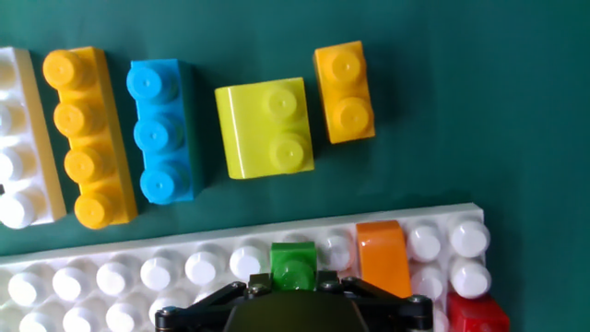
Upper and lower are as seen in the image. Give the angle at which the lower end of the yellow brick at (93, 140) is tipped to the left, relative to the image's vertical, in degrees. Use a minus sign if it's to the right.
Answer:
-13
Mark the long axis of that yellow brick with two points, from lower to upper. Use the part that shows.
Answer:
(113, 225) and (71, 48)
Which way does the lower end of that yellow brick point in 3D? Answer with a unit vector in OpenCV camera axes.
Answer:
(0.14, 0.97, 0.19)
